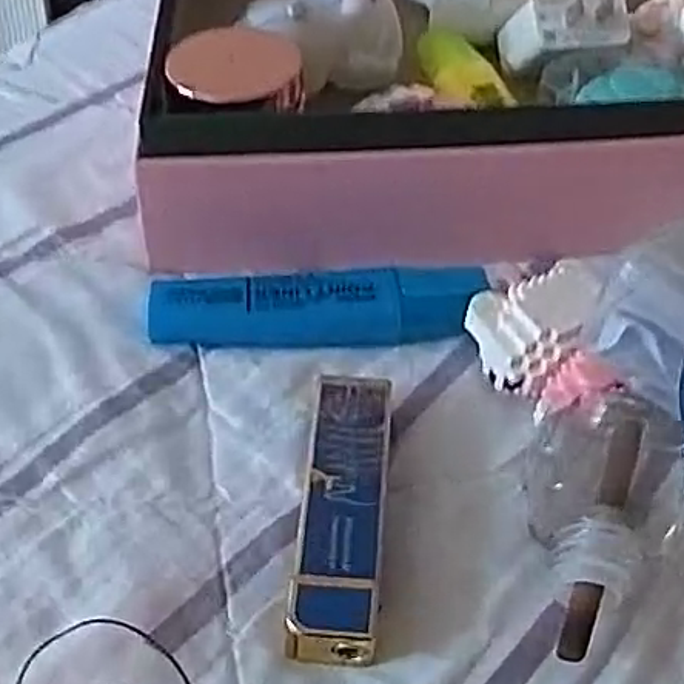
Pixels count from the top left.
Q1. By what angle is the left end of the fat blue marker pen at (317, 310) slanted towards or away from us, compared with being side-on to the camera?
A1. 1 degree towards

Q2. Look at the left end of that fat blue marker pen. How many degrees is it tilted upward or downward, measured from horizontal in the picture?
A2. 3 degrees down

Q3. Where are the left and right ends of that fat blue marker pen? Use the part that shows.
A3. (146, 316) and (488, 298)

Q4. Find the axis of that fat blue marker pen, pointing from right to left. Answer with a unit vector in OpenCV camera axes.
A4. [-1.00, 0.05, -0.05]

